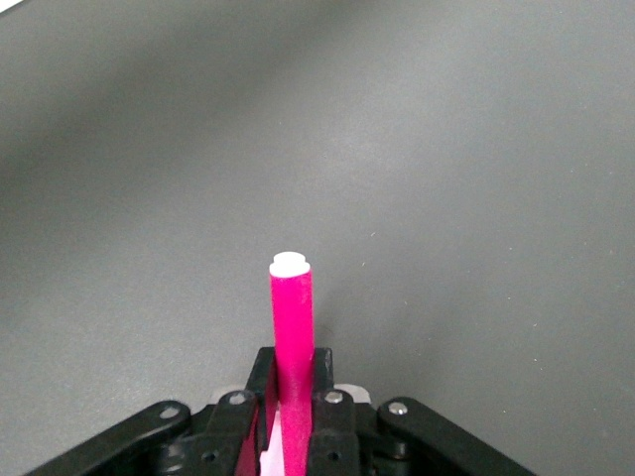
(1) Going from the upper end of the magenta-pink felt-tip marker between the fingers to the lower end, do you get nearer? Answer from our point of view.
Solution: no
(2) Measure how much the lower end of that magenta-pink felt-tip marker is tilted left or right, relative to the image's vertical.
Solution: right by 1°
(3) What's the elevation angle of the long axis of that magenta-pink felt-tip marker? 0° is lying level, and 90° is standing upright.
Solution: 31°
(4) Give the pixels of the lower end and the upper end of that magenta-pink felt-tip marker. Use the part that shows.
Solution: (x=297, y=475) and (x=292, y=252)
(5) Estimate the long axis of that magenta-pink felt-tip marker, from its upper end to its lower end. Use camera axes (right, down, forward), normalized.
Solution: x=0.01, y=0.99, z=0.17
